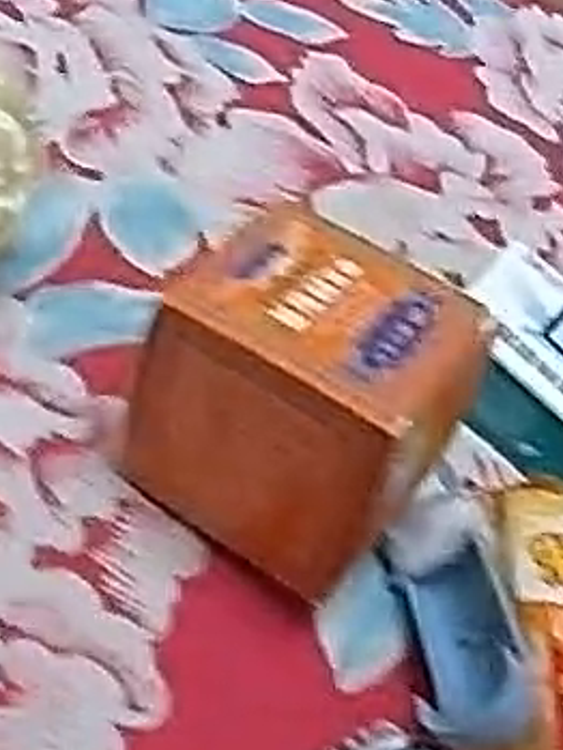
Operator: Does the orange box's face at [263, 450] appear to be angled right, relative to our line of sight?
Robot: No.
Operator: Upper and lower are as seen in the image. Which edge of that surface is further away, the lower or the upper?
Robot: The lower edge.
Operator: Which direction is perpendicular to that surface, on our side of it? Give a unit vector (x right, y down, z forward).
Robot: (-0.43, 0.45, -0.79)
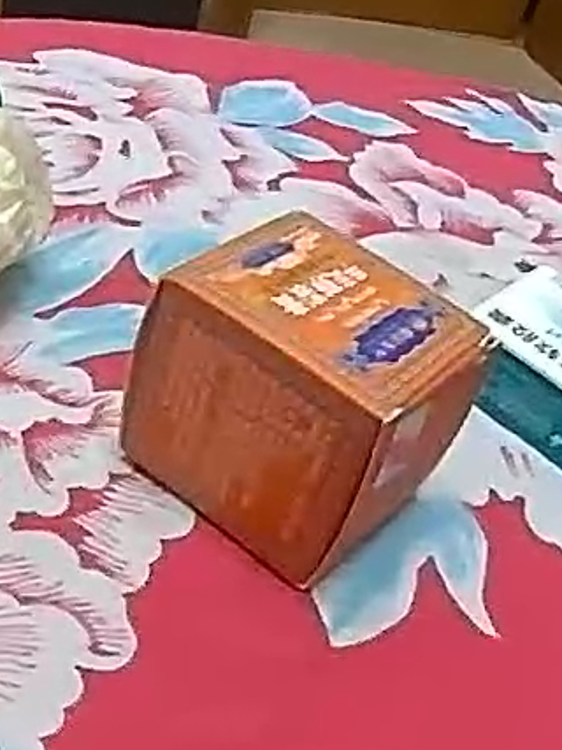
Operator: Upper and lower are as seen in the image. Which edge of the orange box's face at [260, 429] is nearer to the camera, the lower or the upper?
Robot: The upper edge.
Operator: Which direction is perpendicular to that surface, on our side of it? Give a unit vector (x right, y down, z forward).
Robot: (-0.55, 0.37, -0.75)
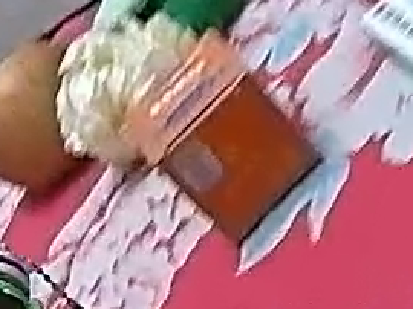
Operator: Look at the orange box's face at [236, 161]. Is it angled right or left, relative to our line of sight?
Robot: Right.
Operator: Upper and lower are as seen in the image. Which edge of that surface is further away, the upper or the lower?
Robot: The lower edge.
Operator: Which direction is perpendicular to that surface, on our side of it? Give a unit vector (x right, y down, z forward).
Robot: (0.26, 0.36, -0.90)
